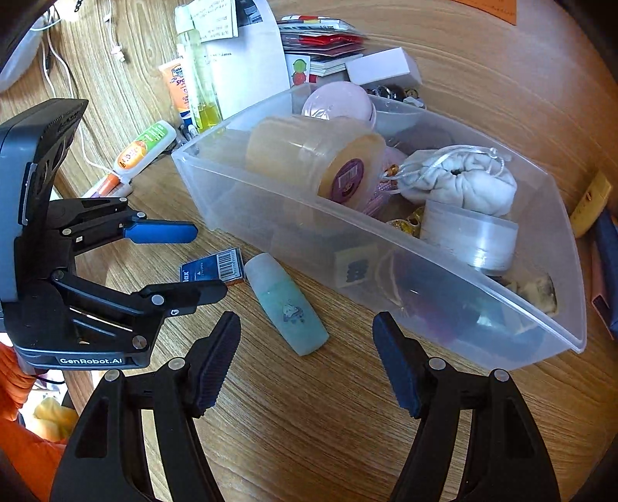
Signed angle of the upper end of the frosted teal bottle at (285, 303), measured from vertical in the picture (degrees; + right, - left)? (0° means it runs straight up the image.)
-33
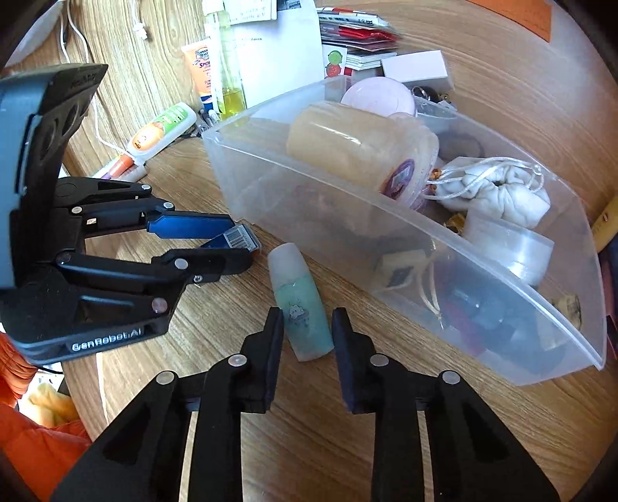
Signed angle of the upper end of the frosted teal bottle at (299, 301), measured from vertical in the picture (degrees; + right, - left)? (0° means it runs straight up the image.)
-18
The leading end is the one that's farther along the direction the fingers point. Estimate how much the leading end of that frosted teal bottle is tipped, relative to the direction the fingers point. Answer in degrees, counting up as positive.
49
